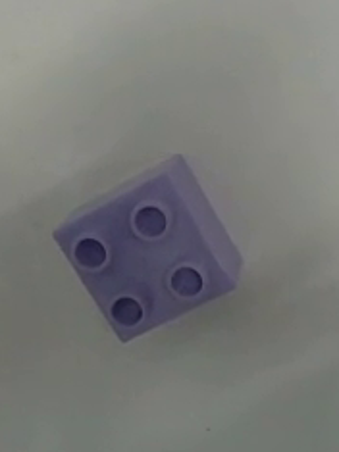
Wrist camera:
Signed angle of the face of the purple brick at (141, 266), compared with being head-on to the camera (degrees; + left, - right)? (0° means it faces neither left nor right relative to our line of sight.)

10

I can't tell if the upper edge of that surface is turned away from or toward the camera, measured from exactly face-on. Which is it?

toward the camera

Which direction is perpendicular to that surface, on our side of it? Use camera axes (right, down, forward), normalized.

(-0.13, 0.32, -0.94)

